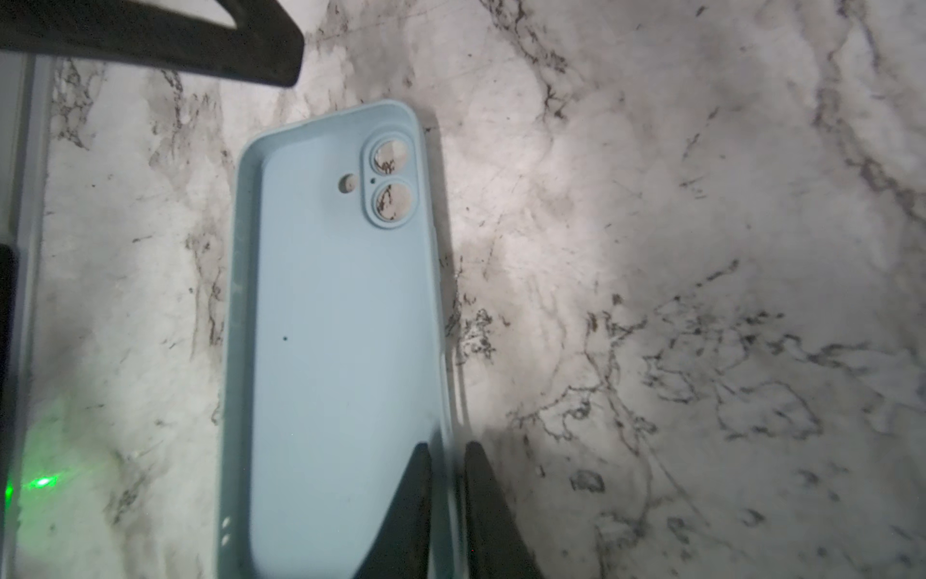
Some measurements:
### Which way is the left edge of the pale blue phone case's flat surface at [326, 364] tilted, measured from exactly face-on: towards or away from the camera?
Away

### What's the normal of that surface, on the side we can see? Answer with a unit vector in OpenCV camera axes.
x=-0.13, y=-0.19, z=-0.97

